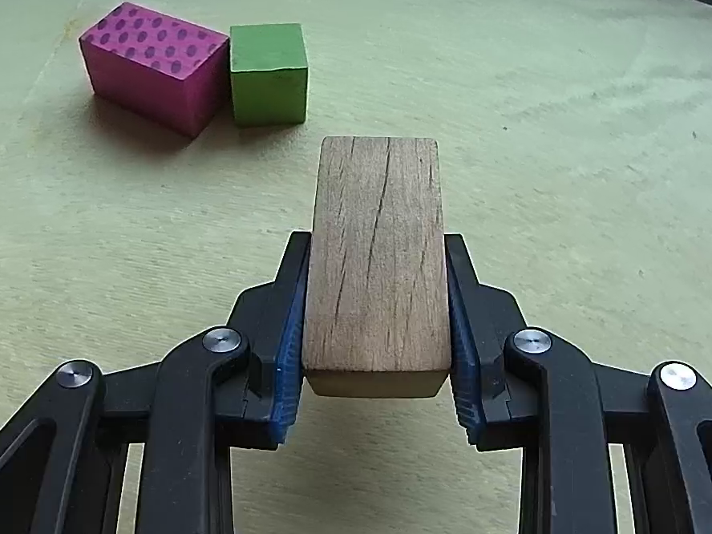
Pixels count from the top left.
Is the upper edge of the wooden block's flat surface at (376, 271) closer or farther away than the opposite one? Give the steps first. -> Normal (right, down, forward): (-0.01, -0.41, -0.91)
Result: farther away
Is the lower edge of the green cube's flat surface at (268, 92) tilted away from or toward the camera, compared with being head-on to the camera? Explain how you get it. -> Normal (right, down, forward): (0.21, 0.87, -0.44)
Result: away from the camera
